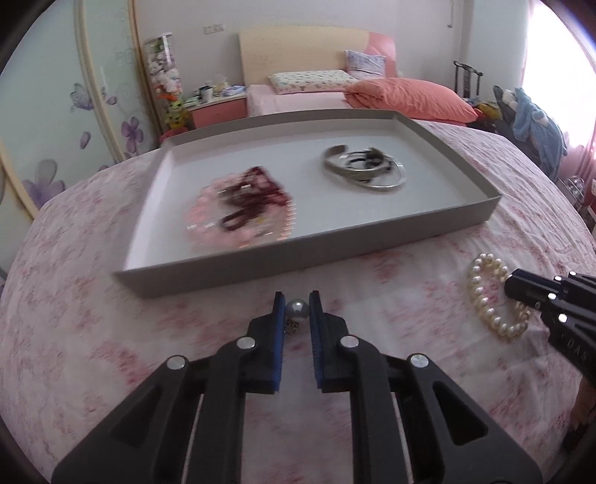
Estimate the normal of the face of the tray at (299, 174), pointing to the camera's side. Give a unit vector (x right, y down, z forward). (-0.02, -0.62, -0.78)
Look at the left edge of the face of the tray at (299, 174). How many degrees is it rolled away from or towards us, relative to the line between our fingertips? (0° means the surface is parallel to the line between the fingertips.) 2° away.
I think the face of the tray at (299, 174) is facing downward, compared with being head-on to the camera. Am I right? No.
